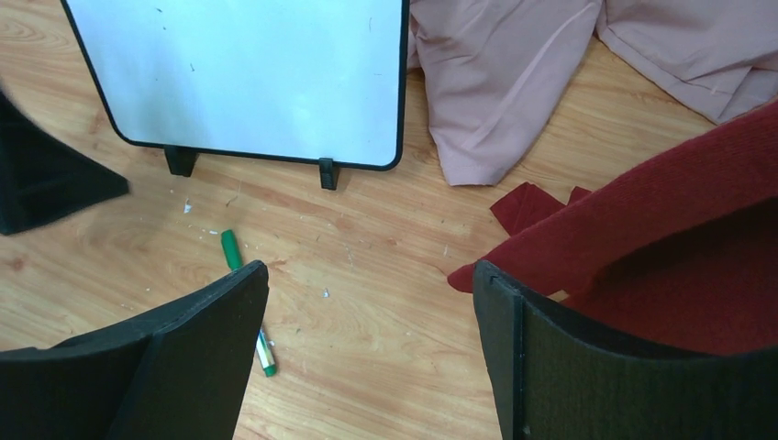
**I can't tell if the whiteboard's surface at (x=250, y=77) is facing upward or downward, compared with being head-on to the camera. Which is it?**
Down.

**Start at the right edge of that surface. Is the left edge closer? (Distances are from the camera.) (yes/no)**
No.

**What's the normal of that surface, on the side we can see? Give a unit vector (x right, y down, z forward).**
(-0.17, 0.57, -0.80)

